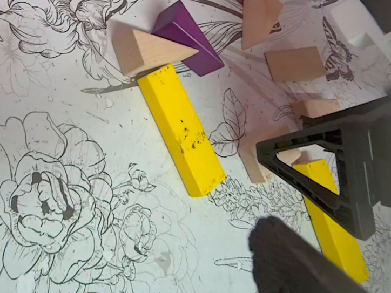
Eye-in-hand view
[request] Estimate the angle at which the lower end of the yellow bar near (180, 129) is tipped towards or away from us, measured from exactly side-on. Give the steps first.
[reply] Ends: lower (210, 192); upper (153, 71)
Axis, upper to lower (right, down, forward): (0.42, 0.89, 0.19)
Result: 8° away
